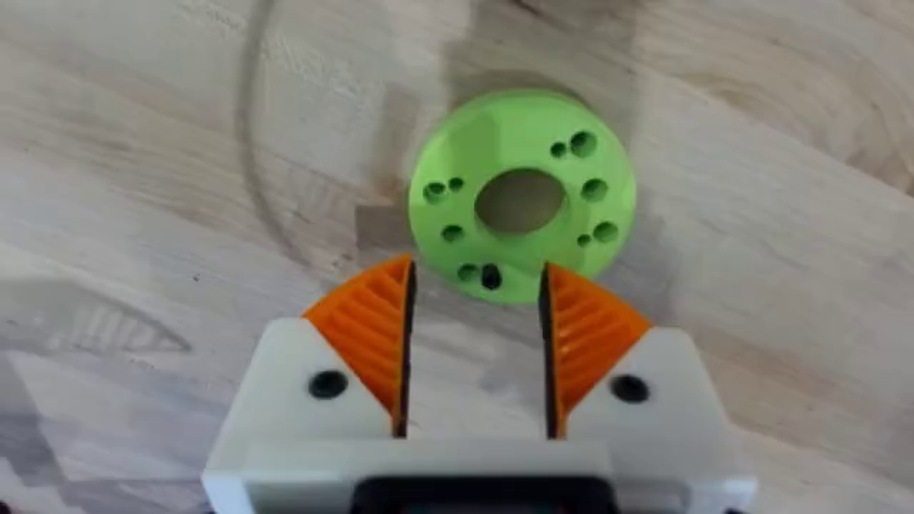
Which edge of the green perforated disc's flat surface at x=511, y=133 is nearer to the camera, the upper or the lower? The upper edge.
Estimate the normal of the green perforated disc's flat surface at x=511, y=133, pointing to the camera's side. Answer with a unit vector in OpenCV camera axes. (-0.03, 0.48, -0.87)
